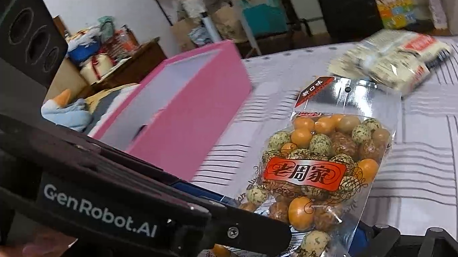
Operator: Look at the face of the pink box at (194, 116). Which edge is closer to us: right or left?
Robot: the left edge
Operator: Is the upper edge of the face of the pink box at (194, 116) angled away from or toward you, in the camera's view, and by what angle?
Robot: 4° away from me
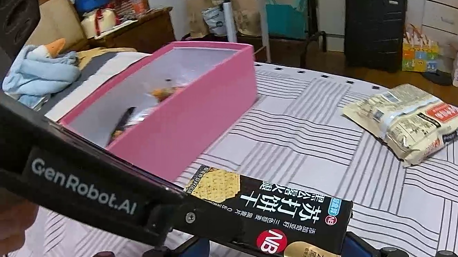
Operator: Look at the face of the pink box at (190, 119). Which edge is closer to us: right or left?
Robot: the left edge
